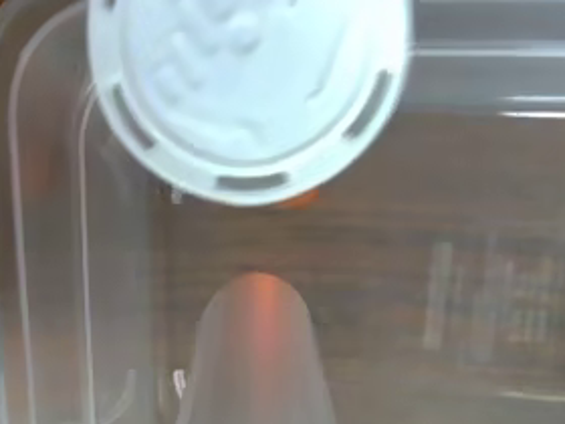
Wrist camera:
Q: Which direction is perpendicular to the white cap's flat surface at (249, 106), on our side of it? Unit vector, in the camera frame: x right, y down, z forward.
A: x=0.03, y=0.01, z=-1.00
